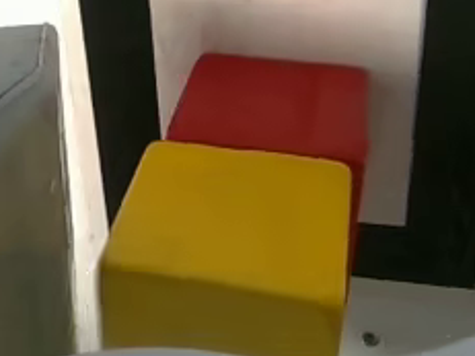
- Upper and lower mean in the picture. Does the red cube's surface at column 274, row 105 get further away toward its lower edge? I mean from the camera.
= No.
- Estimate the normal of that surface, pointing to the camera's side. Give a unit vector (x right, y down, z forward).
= [0.06, -0.81, -0.59]
